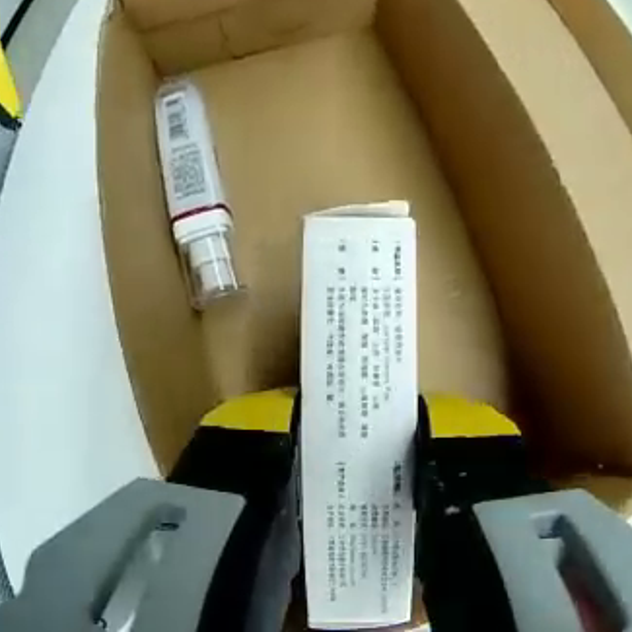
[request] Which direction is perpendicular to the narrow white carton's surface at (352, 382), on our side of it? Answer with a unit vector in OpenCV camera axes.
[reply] (-0.05, -0.06, -1.00)
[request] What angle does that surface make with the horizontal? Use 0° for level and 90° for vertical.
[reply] 2°
